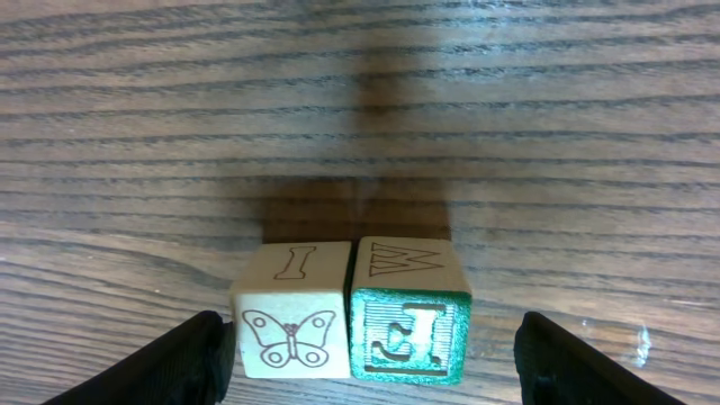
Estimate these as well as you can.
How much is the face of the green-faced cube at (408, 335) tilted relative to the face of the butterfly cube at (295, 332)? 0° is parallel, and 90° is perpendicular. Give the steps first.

Normal (right, down, forward): [-0.09, 0.30, -0.95]
Other normal: [-0.06, 0.31, -0.95]
Result: 2 deg.

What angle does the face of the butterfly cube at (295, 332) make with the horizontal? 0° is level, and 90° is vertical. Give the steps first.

Normal (right, down, forward): [-0.06, 0.31, -0.95]
Up: [-0.07, 0.32, -0.94]
Result: 1 deg.

